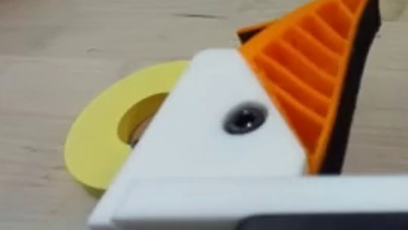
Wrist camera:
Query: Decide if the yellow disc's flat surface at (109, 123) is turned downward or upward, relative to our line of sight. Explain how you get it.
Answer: Normal (right, down, forward): x=-0.33, y=-0.62, z=-0.71
Result: Upward.
